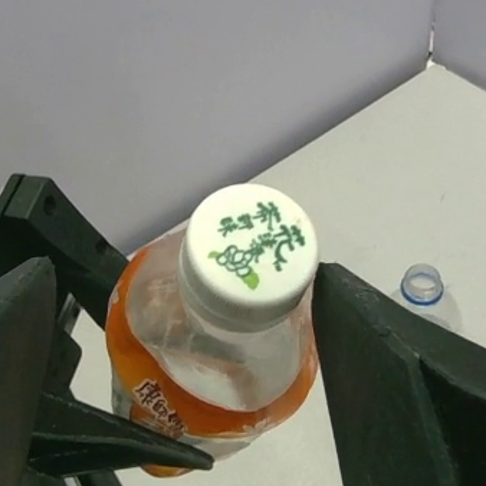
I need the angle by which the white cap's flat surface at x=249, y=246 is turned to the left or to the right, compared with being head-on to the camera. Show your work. Normal (right, down, forward): (0.12, -0.39, -0.91)
Result: right by 8°
